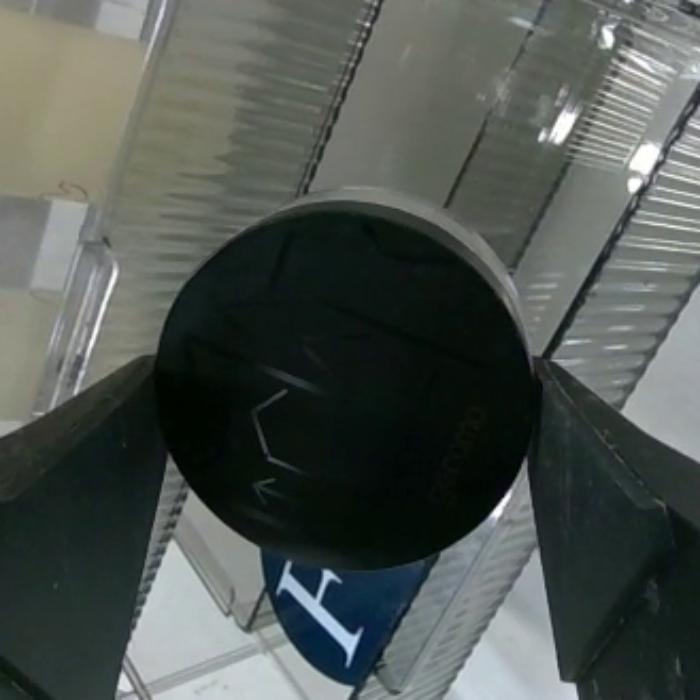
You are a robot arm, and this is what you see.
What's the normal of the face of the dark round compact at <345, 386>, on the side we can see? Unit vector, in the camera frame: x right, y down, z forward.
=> (-0.17, 0.28, -0.94)
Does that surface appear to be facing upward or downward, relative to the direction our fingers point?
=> Up
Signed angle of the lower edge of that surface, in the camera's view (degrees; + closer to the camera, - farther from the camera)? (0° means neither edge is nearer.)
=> -19
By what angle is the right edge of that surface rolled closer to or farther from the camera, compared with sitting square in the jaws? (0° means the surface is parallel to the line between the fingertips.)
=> 7 degrees closer
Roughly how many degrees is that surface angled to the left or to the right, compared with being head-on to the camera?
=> 10 degrees left
